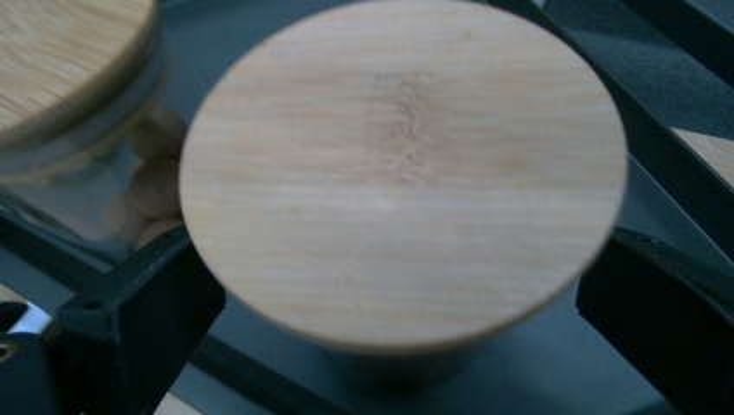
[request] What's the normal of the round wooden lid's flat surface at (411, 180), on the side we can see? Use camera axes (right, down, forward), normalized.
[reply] (-0.11, -0.50, -0.86)
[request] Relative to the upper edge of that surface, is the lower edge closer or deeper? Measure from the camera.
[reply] closer
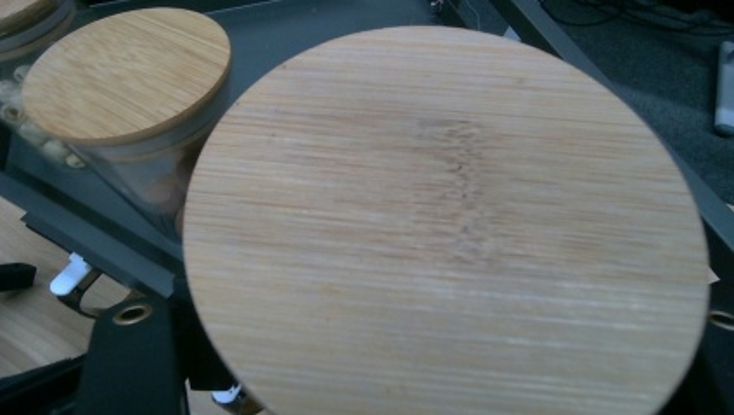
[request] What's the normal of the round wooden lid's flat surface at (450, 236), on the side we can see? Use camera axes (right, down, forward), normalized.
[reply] (-0.02, -0.36, -0.93)
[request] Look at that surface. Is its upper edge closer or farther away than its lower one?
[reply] farther away
